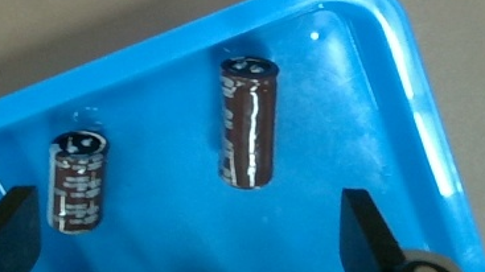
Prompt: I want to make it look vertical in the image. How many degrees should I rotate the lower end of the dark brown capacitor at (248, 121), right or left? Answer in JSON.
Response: {"turn": "right", "degrees": 2}

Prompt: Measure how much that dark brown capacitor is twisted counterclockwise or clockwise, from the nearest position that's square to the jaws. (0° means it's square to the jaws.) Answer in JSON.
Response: {"direction": "clockwise", "degrees": 2}

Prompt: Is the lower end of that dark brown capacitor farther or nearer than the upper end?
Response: Farther.

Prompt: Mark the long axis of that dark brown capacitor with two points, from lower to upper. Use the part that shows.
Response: (246, 188) and (250, 57)

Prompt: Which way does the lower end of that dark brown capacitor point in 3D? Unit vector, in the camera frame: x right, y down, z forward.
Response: x=-0.03, y=0.89, z=0.46

